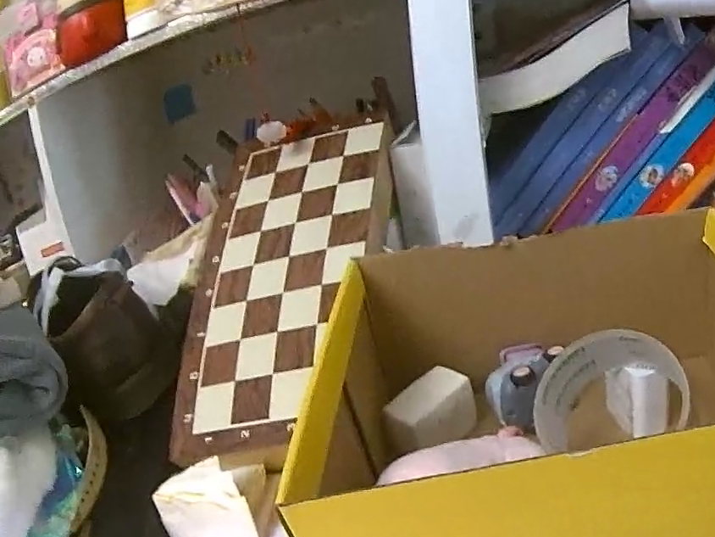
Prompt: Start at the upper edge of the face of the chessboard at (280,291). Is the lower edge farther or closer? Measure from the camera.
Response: closer

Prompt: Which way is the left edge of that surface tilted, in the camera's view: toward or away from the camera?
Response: away from the camera

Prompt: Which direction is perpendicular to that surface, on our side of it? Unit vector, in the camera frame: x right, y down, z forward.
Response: (-0.33, -0.57, -0.75)

